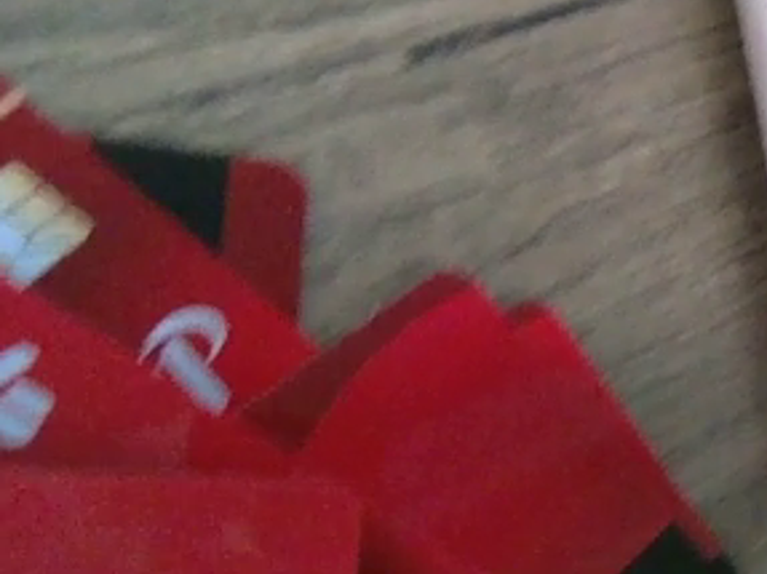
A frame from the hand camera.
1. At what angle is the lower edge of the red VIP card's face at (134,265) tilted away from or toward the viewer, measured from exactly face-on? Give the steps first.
Normal (right, down, forward): (0.16, -0.21, -0.97)
Result: Toward by 13°.
